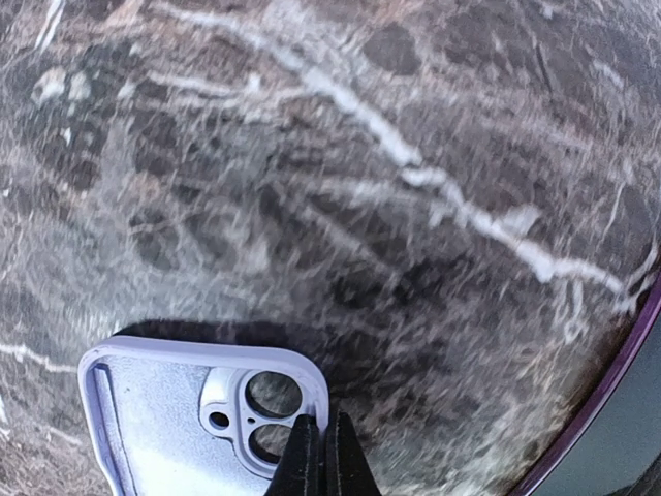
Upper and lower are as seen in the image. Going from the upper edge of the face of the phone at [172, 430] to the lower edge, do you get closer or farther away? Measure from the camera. farther away
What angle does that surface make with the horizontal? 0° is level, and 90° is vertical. 1 deg
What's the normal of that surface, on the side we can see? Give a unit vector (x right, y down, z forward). [0.02, 0.09, -1.00]
